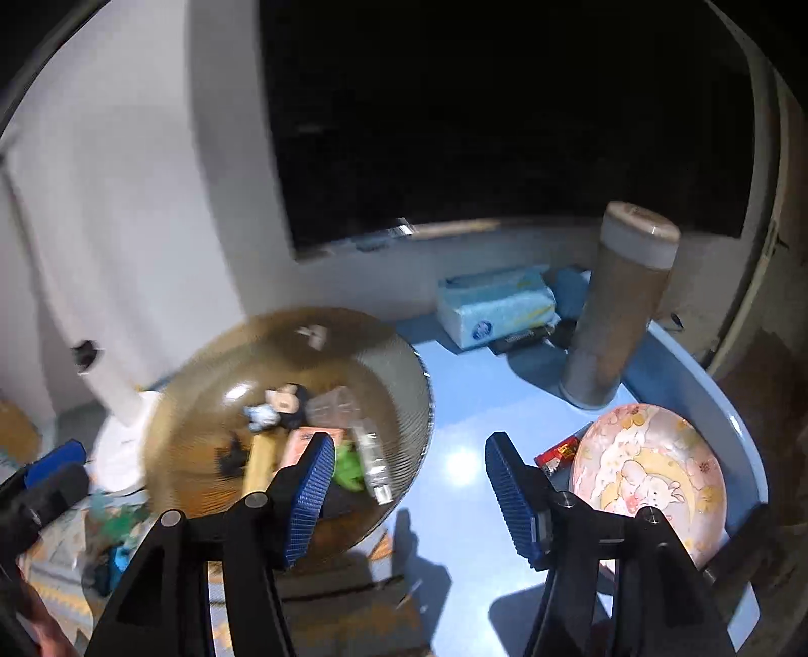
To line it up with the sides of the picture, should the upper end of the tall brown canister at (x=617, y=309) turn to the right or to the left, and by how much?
Turn it left by 17°.
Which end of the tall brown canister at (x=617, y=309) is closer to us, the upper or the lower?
Upper.
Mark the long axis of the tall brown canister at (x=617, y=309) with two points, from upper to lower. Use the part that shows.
(x=641, y=207) and (x=580, y=408)
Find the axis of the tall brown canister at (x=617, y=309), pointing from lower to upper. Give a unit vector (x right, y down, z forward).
(-0.12, -0.79, -0.60)
